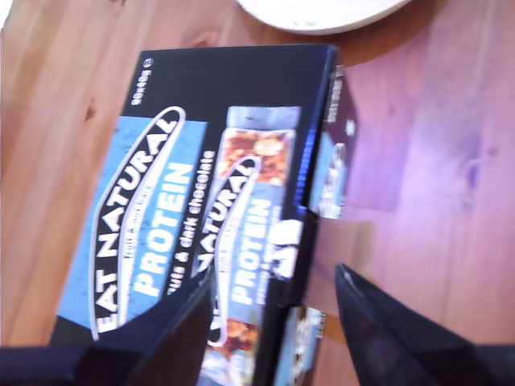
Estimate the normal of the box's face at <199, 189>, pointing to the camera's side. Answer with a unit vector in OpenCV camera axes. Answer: [-0.40, -0.25, -0.88]
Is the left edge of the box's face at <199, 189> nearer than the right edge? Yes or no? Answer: No
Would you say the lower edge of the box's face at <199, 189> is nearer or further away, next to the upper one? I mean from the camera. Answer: Nearer
